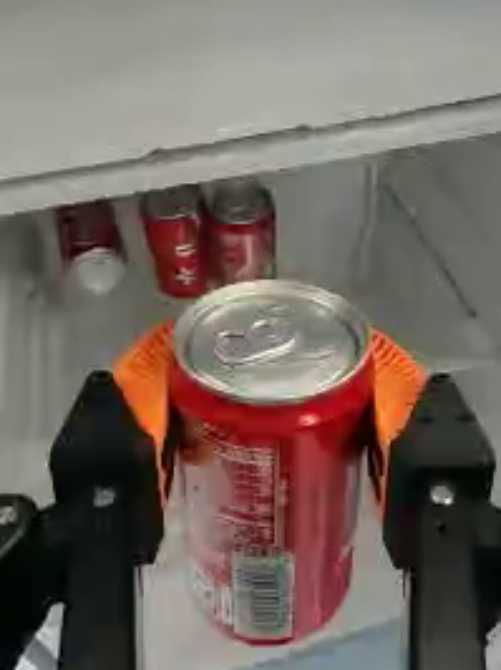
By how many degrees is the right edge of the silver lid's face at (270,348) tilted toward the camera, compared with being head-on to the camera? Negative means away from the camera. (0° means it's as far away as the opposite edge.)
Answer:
1
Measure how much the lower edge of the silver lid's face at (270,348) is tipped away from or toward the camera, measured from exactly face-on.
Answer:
49° toward
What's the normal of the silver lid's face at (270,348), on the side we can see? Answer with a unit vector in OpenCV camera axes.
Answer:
(-0.03, -0.77, -0.64)
